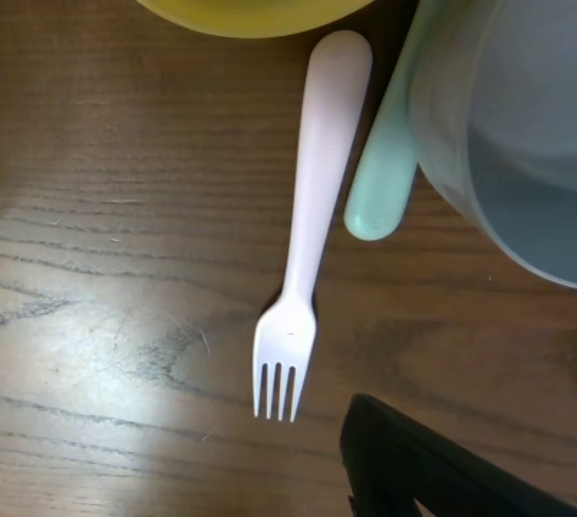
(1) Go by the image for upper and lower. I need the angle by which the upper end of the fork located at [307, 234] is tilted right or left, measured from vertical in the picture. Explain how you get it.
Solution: Ends: upper [348, 32]; lower [268, 418]
Result: 12° right
